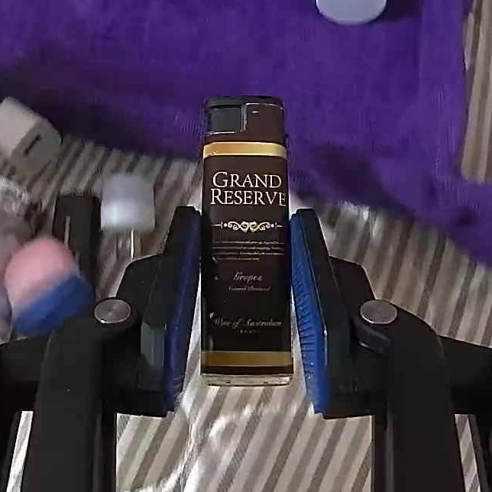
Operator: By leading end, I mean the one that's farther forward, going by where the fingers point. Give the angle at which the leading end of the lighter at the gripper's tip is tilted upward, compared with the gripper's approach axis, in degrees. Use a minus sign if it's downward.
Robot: 53
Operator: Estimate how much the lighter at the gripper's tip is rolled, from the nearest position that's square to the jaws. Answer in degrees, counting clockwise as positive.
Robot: -2
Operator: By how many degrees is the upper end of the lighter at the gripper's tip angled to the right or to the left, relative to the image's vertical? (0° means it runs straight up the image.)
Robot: left by 1 deg
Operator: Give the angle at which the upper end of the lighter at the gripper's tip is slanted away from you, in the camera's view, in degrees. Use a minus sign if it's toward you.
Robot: 6
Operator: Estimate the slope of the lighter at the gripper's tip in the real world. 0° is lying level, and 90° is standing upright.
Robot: 10 deg
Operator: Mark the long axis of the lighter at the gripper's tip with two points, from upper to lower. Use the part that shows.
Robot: (243, 96) and (249, 385)
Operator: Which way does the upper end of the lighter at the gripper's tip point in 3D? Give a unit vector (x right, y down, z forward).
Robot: (-0.02, -1.00, 0.09)
